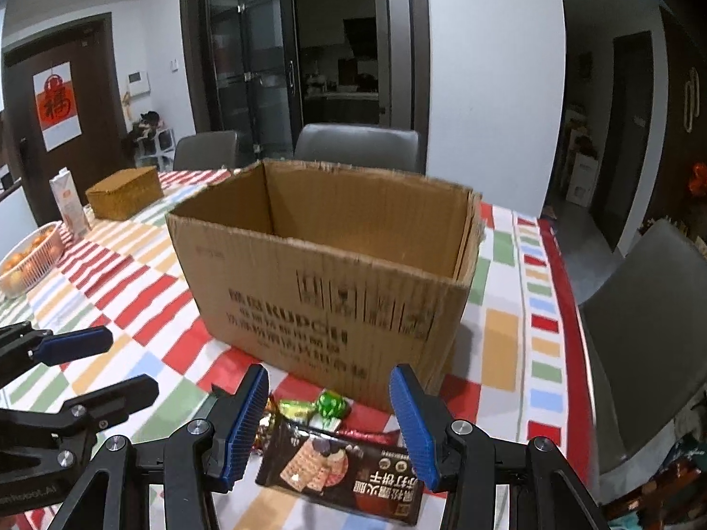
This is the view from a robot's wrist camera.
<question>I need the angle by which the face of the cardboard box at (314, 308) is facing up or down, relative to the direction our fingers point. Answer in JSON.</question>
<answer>{"direction": "down", "degrees": 28}</answer>
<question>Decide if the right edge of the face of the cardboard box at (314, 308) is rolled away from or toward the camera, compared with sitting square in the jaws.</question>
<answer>Toward</answer>
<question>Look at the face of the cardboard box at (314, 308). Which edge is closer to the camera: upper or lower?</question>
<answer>Upper</answer>
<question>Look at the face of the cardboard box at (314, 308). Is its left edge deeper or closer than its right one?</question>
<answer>Deeper</answer>
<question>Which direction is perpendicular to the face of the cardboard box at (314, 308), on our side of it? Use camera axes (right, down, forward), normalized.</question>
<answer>x=-0.40, y=0.54, z=-0.74</answer>
